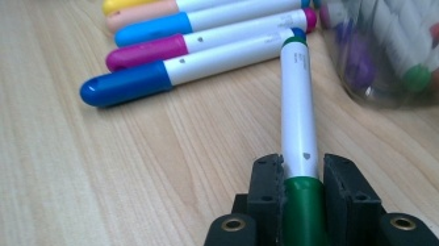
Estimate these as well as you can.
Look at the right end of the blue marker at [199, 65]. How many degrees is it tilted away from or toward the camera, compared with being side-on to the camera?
8 degrees away
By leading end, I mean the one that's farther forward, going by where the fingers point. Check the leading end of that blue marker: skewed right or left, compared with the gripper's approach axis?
Right
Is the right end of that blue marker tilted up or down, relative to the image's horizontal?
Up
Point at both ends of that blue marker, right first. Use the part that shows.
[304, 36] and [82, 97]
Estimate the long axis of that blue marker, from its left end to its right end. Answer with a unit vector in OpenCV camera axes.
(0.94, -0.33, 0.12)
